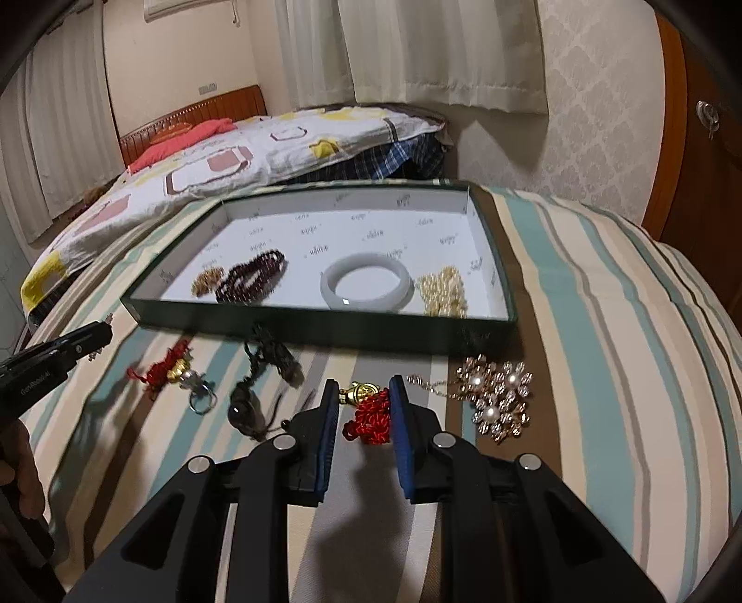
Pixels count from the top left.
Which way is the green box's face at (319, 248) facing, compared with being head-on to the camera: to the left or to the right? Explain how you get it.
Normal (right, down, forward): x=-0.07, y=-0.74, z=-0.66
Result: Left

